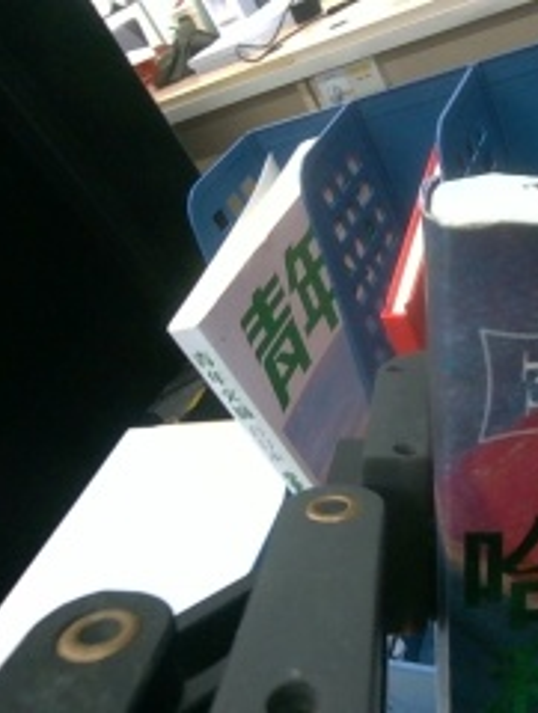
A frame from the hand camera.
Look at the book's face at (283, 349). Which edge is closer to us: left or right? left
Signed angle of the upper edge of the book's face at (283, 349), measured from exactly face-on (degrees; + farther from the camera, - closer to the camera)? 6
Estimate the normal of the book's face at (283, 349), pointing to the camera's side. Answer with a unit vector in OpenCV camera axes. x=0.77, y=-0.06, z=-0.64
